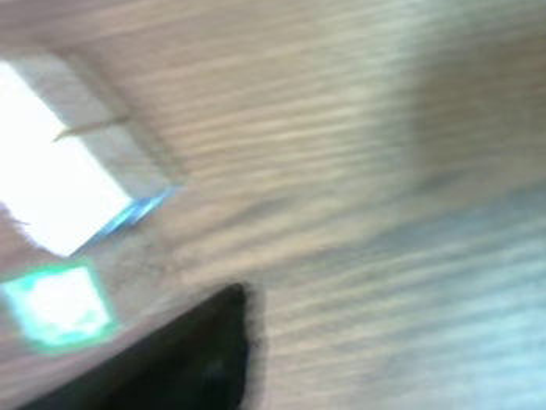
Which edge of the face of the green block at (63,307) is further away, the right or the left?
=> The left edge
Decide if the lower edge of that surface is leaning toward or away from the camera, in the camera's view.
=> Away from the camera
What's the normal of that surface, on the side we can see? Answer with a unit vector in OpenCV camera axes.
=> (-0.49, 0.31, -0.81)
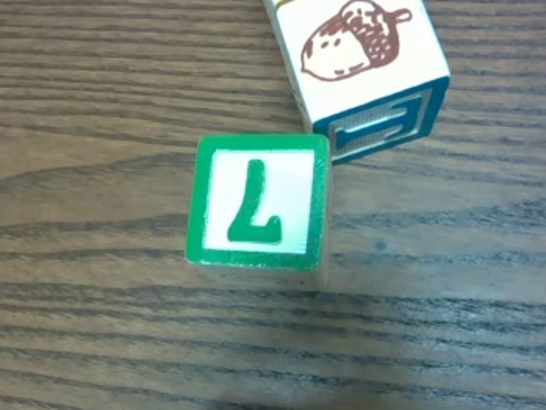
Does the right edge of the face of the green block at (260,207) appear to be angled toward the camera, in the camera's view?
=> Yes
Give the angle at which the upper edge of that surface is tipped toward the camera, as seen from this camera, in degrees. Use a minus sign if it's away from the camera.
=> -18
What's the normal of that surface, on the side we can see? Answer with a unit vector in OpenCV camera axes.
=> (-0.13, -0.30, -0.94)
